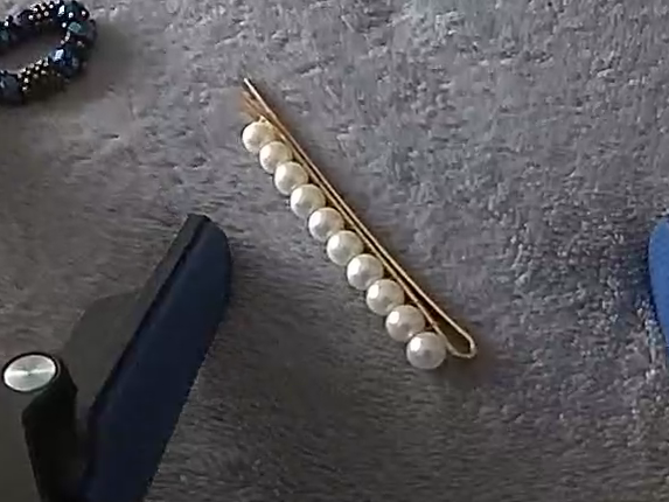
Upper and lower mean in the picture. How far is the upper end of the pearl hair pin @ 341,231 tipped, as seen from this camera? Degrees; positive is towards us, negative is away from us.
-28

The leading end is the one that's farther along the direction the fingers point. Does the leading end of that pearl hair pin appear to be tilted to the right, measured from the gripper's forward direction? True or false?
false

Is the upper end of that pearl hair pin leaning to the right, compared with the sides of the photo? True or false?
false

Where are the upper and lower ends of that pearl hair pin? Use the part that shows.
232,88 and 457,369

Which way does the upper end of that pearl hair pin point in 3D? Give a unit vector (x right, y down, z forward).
(-0.55, -0.72, 0.43)

